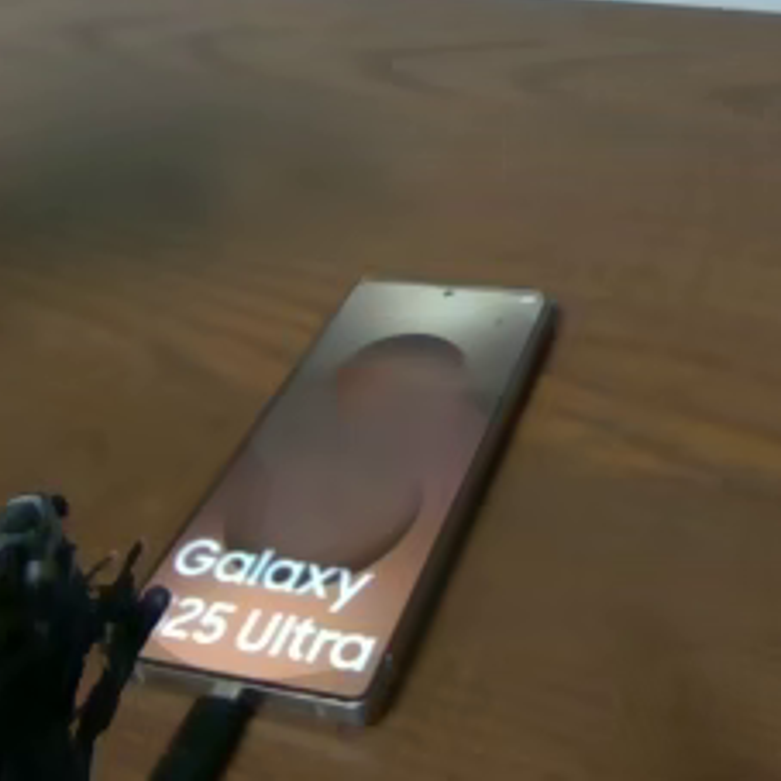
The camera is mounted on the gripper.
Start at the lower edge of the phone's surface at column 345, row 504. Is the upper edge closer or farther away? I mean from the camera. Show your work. Normal (right, down, forward): [-0.19, -0.75, -0.63]
Result: Farther away
